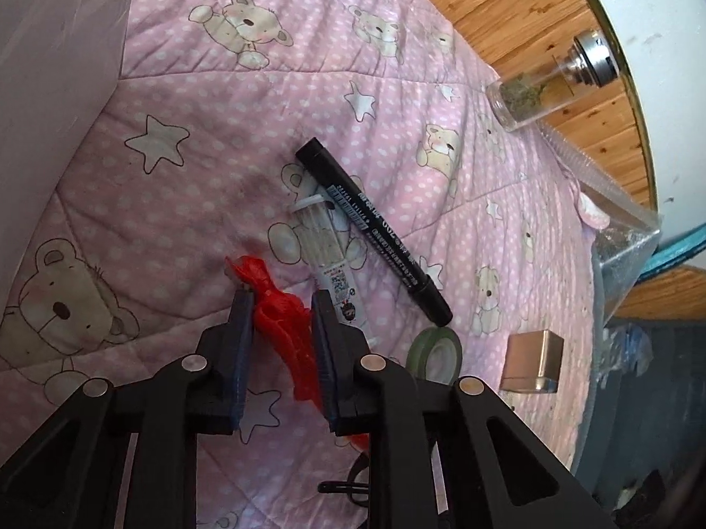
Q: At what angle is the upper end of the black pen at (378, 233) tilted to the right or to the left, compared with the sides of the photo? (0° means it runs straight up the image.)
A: To the left by 39 degrees
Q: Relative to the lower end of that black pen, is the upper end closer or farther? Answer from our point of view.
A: Closer
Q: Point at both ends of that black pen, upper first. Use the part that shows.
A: (304, 144) and (447, 324)
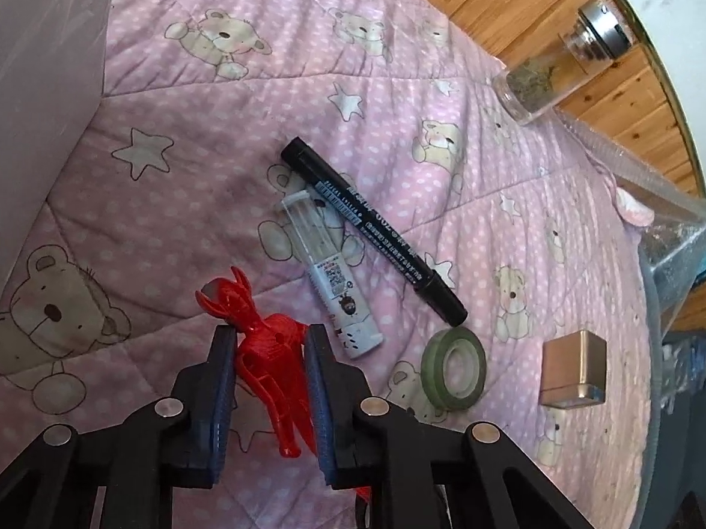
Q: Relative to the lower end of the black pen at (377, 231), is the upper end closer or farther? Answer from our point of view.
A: Closer
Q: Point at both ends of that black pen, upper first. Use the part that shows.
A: (287, 144) and (462, 322)
